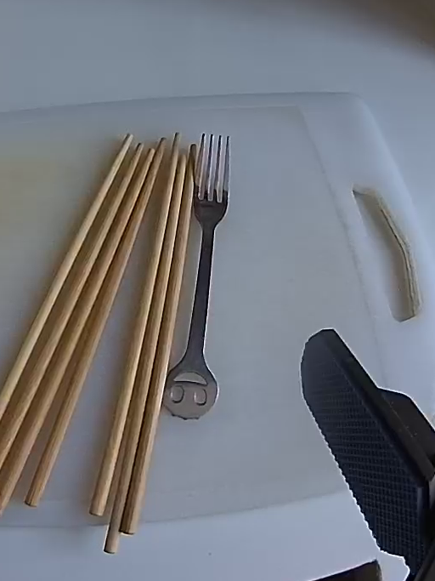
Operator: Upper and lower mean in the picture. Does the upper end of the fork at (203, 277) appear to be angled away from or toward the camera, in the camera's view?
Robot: away
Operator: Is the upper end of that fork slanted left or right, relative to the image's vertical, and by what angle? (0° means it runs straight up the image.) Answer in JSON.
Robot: {"direction": "right", "degrees": 6}
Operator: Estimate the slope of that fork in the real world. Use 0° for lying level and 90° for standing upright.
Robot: 0 deg
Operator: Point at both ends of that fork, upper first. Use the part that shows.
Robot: (215, 134) and (185, 418)
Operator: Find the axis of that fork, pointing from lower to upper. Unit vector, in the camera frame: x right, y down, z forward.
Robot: (0.08, -0.90, 0.43)
